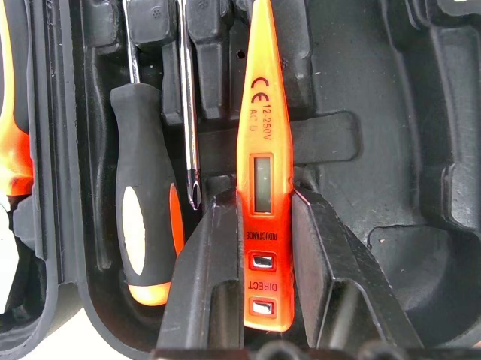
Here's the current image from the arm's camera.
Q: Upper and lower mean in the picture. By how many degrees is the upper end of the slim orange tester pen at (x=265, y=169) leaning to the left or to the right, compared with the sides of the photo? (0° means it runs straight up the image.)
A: left by 1°
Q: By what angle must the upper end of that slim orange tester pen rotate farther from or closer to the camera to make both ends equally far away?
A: turn it closer to the camera by 6°
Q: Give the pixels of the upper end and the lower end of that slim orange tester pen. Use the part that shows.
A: (x=260, y=0) and (x=269, y=331)
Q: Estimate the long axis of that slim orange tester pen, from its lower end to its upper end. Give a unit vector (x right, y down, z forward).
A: (-0.02, -1.00, 0.05)
